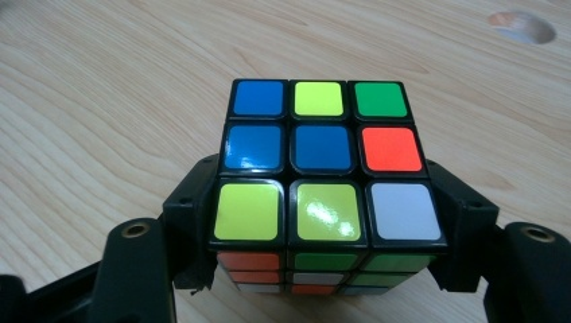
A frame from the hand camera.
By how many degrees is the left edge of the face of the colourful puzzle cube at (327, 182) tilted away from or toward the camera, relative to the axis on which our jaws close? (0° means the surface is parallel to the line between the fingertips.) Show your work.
Normal (right, down, forward): (-0.01, -0.53, -0.85)
Line between the fingertips: (1.00, 0.01, 0.01)
Result: 1 deg away
